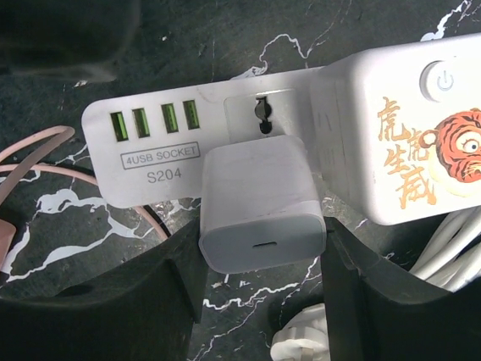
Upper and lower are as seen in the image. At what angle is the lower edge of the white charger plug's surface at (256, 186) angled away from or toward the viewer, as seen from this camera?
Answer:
45° toward
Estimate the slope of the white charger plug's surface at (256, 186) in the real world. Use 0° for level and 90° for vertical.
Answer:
59°
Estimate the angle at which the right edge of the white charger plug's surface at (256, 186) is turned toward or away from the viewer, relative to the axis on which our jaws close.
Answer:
6° toward
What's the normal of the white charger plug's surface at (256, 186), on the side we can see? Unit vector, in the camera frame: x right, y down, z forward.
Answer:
[-0.18, -0.70, -0.69]
